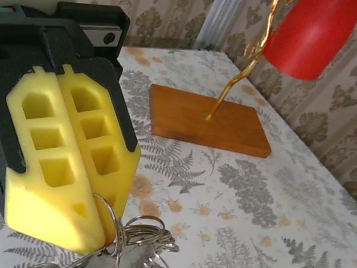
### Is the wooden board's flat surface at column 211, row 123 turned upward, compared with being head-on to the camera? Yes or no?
Yes

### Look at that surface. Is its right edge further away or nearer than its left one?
Further away

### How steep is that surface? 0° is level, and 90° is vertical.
1°

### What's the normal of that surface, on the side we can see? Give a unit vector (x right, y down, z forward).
[0.37, -0.69, -0.62]

